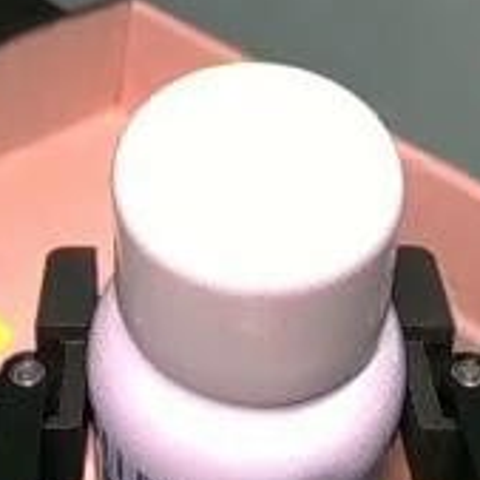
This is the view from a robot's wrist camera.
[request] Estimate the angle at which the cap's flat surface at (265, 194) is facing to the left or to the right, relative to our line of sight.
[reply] 3° to the right
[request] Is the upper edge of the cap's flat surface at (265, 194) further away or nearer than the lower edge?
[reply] further away
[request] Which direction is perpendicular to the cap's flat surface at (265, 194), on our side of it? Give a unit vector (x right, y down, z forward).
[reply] [0.02, -0.65, -0.76]
